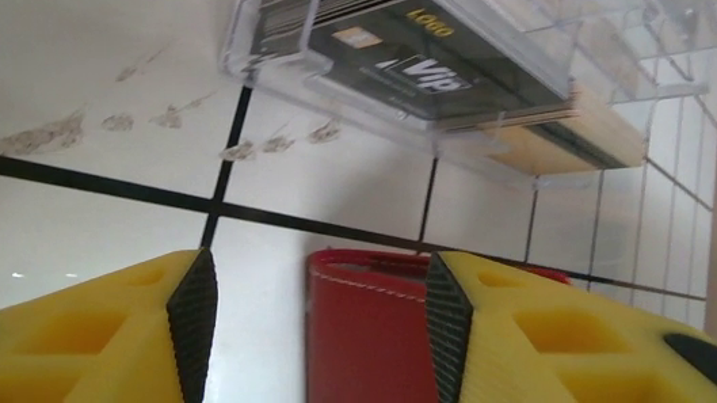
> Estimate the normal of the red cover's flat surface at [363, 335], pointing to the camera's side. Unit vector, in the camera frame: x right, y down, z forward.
(-0.61, 0.18, -0.77)
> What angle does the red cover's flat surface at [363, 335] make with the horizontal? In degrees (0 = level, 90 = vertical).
86 deg
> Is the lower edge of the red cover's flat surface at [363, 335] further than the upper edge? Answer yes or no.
yes
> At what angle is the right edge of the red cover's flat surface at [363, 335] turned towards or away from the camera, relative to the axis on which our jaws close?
42 deg towards
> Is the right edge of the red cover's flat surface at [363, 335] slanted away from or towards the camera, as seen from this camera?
towards
